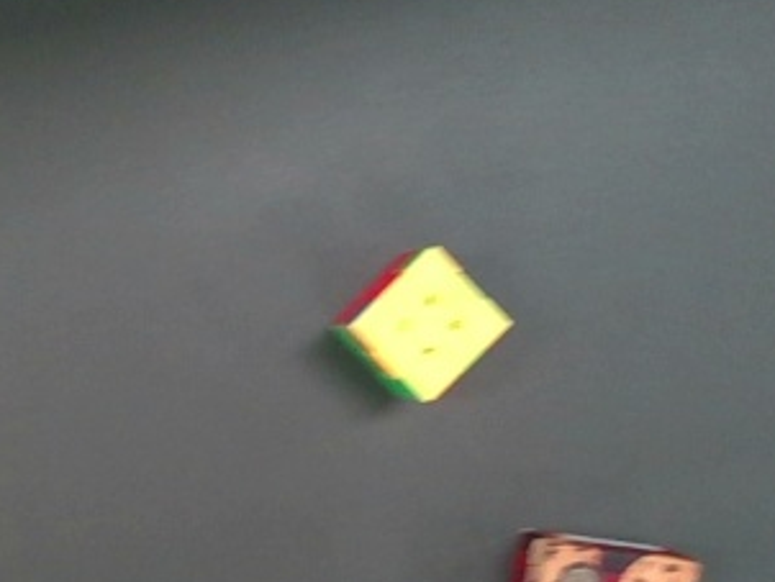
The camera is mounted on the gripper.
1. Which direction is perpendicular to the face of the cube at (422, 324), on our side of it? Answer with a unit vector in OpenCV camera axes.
[0.23, -0.05, -0.97]
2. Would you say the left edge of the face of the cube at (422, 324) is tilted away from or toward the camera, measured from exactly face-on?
Toward.
